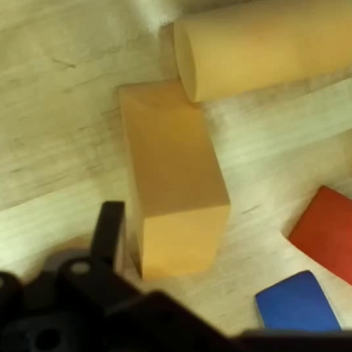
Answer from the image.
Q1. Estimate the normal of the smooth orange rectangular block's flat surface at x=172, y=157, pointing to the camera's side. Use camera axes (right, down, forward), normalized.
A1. (0.08, -0.48, -0.87)

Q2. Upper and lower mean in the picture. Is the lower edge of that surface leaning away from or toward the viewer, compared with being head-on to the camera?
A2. Toward

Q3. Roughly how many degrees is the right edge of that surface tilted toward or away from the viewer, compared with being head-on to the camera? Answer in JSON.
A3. {"direction": "away", "degrees": 5}

